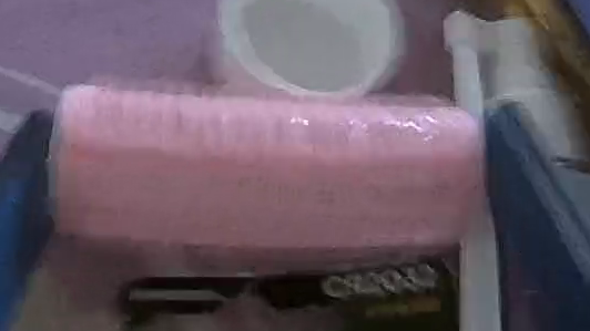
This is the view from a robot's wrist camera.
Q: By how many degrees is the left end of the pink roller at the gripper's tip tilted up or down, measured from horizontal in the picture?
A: Up by 2°
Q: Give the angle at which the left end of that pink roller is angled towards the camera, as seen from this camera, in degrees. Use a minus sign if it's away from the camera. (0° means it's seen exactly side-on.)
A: 6
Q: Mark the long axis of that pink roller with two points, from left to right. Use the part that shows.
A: (52, 165) and (483, 177)
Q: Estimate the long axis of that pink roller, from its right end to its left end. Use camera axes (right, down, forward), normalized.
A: (-0.99, -0.02, -0.14)
